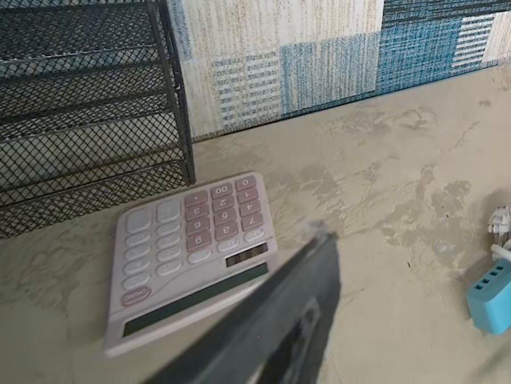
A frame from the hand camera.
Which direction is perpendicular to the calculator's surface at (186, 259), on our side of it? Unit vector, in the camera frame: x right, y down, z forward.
x=-0.13, y=-0.67, z=-0.73
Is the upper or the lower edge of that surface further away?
The upper edge.
